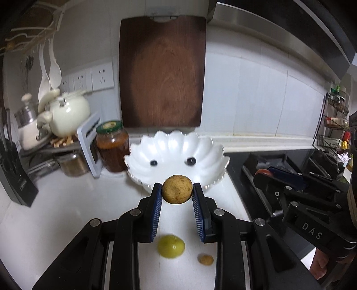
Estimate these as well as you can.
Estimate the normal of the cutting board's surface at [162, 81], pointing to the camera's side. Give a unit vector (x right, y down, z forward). (0.06, 0.49, -0.87)
